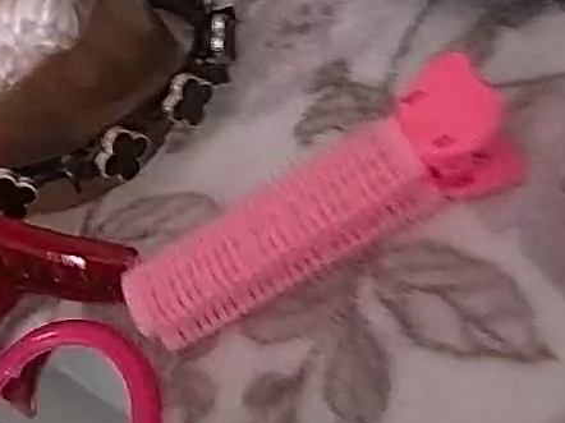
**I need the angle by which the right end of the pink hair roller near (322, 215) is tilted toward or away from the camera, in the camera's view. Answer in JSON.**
{"direction": "toward", "degrees": 5}

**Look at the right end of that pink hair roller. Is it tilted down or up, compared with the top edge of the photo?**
up

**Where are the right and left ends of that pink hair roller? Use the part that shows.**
(506, 106) and (136, 322)

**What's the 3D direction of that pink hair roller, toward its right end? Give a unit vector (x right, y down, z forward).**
x=0.86, y=-0.50, z=-0.13

